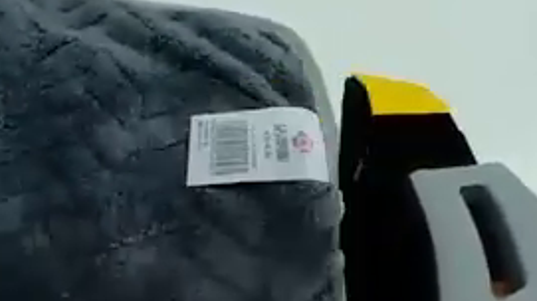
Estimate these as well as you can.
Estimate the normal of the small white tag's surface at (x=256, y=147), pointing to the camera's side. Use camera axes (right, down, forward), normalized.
[0.23, -0.51, -0.83]
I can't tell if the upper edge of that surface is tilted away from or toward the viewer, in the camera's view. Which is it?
away
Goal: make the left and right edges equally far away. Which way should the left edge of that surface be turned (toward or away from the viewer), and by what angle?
turn it 14° away from the viewer
